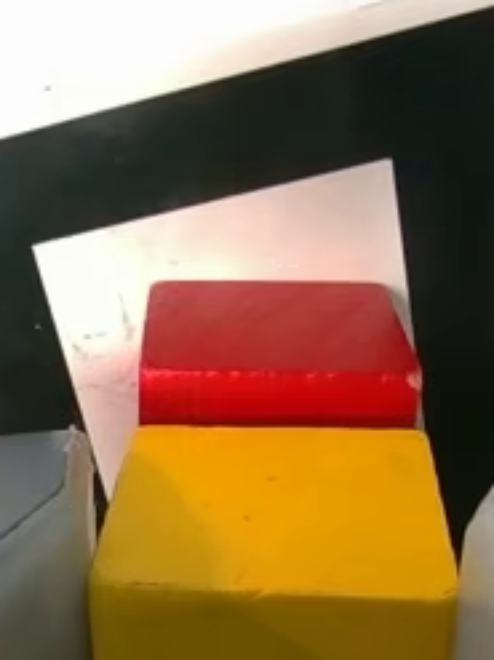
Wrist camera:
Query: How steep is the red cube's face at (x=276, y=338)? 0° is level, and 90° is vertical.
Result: 90°
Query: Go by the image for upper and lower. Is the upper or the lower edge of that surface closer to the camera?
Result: lower
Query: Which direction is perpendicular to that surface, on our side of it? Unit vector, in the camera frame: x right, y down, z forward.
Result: (0.04, -0.93, -0.36)
